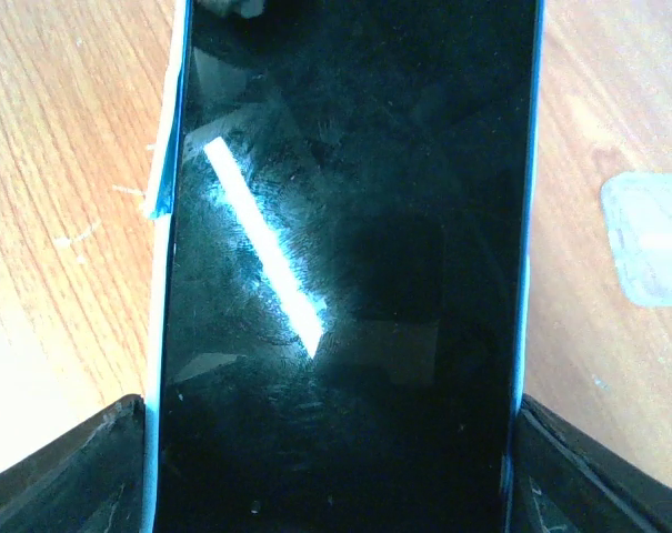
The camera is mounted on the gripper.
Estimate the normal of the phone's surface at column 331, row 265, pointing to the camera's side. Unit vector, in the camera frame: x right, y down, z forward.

(0.05, 0.00, -1.00)

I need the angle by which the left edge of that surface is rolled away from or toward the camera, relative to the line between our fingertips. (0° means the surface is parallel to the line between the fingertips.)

1° toward.

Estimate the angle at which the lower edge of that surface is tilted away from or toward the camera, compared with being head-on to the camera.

0°.

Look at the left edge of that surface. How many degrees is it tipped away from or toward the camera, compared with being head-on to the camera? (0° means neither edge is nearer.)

2° toward.

